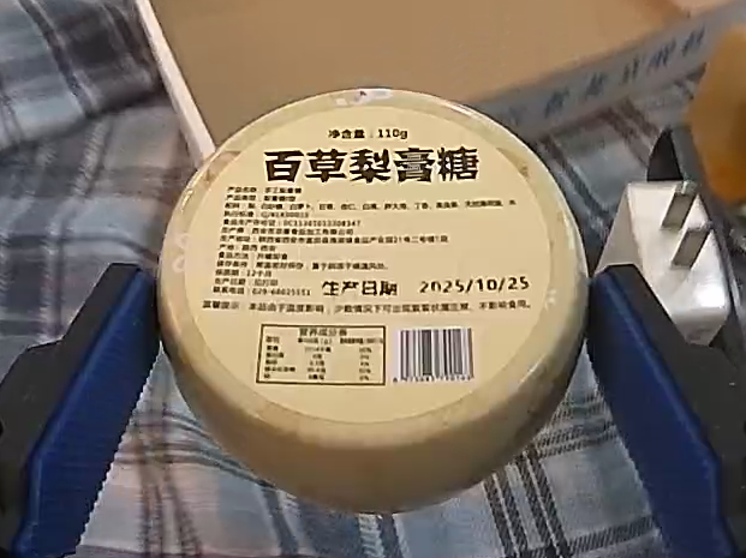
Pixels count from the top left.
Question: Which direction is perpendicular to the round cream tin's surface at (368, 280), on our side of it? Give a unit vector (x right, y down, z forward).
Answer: x=-0.04, y=-0.43, z=-0.90

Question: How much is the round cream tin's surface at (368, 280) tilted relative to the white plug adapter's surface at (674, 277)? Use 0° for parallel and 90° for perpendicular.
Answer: 8 degrees

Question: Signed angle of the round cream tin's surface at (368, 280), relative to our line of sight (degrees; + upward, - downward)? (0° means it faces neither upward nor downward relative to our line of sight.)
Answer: 25

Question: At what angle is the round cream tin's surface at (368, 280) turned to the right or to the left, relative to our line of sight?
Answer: Left by 3 degrees

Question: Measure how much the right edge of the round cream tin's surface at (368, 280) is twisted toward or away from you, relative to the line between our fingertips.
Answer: Toward by 3 degrees

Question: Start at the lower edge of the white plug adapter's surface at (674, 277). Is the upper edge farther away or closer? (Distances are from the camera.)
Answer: Farther away

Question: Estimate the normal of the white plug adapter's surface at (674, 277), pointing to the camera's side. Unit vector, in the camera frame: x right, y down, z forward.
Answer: x=0.01, y=-0.54, z=-0.84

